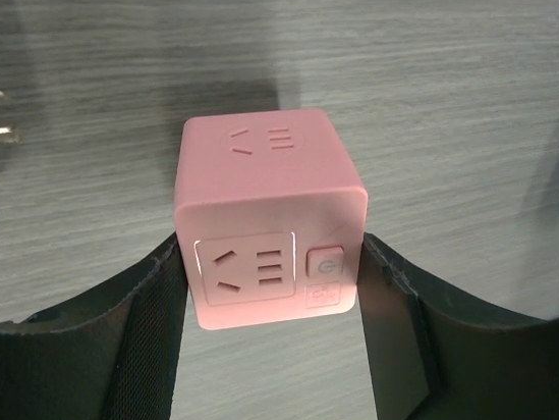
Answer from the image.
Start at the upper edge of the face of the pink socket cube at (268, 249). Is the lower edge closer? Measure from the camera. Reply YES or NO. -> NO
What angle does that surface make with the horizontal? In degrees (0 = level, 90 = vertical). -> 14 degrees
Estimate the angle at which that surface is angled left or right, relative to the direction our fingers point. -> 8 degrees right
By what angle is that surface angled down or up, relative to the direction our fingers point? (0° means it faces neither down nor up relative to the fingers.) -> 18 degrees up
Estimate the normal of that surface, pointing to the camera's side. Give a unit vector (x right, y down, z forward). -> (0.13, 0.57, -0.81)
